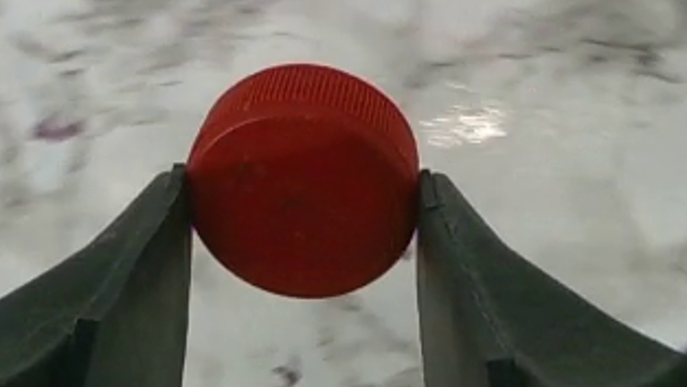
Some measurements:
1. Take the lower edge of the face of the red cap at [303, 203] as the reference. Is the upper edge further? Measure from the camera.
No.
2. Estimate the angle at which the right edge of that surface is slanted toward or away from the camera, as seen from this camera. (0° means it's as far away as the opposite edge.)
Toward by 7 deg.
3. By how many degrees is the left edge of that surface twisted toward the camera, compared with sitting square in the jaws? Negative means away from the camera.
-3
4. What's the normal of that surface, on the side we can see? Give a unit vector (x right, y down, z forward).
(-0.07, 0.53, -0.84)
